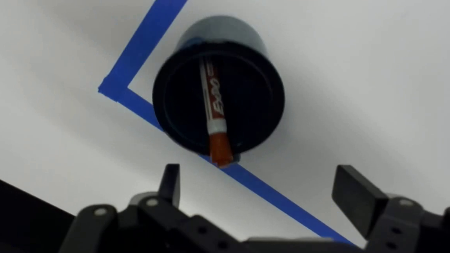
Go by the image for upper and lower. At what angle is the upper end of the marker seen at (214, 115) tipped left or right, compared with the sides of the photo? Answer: left by 9 deg
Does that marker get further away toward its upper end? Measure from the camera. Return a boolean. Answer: true
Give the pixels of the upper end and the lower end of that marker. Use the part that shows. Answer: (206, 60) and (222, 167)
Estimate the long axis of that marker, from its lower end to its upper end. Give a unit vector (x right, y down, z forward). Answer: x=-0.15, y=-0.97, z=0.21
